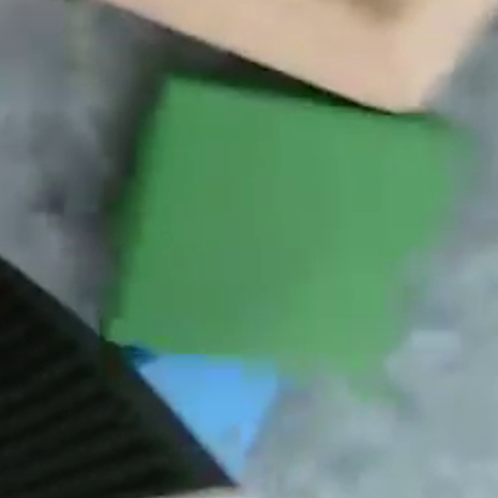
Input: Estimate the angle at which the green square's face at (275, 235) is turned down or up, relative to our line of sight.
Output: down by 30°
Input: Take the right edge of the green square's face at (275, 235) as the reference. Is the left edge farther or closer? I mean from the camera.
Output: closer
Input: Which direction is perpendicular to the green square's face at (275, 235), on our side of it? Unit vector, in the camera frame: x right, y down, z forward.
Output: [0.29, 0.48, -0.83]
